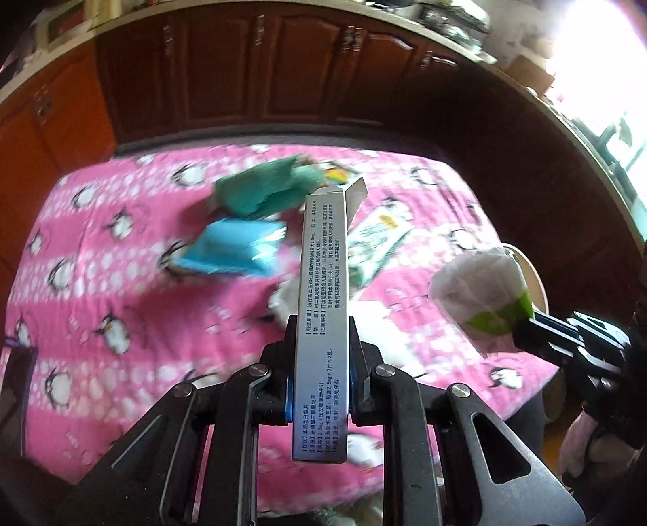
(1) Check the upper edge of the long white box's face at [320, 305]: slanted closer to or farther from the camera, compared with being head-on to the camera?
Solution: farther
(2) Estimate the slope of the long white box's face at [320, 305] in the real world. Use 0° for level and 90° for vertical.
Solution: 18 degrees
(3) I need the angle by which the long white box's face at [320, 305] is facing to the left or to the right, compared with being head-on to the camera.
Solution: 7 degrees left
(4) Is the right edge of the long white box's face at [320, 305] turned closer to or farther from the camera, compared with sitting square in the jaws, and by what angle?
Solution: 8 degrees closer
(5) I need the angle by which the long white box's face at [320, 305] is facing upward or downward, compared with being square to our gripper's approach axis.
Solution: 42 degrees up
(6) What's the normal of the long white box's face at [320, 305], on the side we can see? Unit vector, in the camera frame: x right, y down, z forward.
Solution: x=-0.11, y=-0.46, z=-0.88
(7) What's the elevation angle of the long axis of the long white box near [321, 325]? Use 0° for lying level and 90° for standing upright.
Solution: 2 degrees
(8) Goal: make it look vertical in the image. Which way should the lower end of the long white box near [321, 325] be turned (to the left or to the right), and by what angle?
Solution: turn it 2 degrees right
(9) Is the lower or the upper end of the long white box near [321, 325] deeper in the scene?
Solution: upper
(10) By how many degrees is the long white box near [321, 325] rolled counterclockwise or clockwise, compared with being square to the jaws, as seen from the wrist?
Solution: 3 degrees CW
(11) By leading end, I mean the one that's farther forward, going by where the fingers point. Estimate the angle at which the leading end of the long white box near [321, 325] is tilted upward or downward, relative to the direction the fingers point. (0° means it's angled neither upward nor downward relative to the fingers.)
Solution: 47 degrees up
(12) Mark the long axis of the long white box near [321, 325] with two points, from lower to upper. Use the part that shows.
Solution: [316, 463] and [326, 186]
